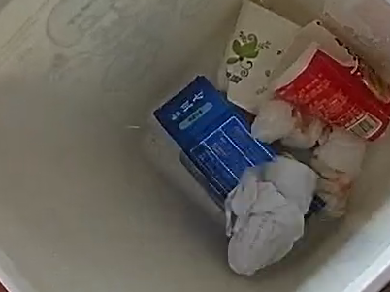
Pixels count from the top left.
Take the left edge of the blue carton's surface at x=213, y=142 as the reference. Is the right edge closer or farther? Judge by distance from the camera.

Closer

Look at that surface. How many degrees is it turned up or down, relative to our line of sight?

4° down

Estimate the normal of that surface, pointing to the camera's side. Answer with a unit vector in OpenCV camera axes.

(-0.27, 0.07, -0.96)

